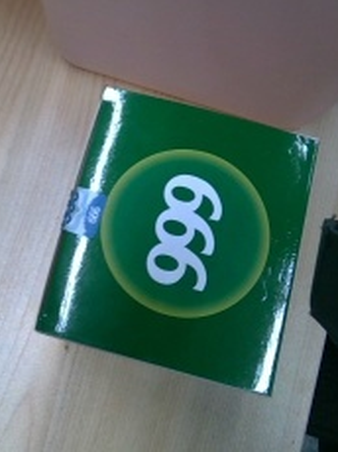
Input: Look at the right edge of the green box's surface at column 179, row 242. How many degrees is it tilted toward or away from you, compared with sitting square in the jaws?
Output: Toward by 1°
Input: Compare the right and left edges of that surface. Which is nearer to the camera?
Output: Left
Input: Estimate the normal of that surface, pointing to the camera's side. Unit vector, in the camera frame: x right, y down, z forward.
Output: x=0.17, y=-0.15, z=-0.97
